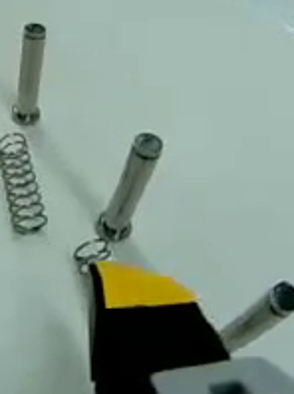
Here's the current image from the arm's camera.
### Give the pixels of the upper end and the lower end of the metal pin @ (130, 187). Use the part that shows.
(152, 133) and (106, 240)

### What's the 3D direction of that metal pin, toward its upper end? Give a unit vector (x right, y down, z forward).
x=0.28, y=-0.59, z=-0.76

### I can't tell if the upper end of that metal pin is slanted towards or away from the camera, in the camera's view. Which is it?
towards the camera

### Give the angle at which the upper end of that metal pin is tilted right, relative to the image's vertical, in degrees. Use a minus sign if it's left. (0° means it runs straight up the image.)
23

